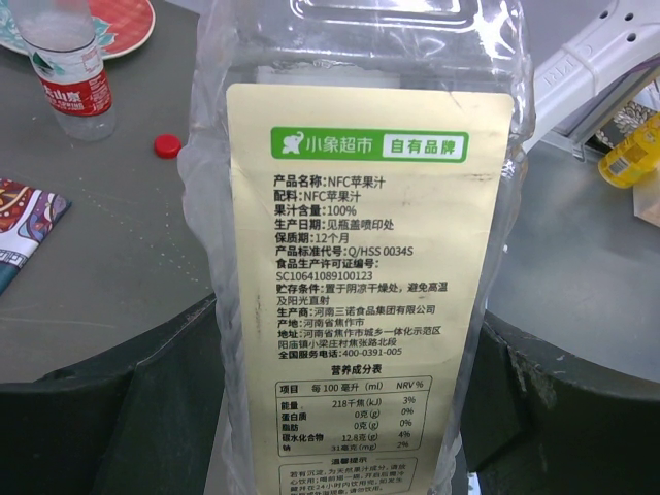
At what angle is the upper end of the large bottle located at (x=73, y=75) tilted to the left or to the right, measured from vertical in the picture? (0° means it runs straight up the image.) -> 20 degrees to the left
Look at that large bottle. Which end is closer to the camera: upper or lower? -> the upper end
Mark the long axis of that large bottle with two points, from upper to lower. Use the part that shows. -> (x=45, y=0) and (x=96, y=140)
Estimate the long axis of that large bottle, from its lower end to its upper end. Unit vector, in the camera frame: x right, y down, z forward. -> (0.22, -0.52, -0.83)
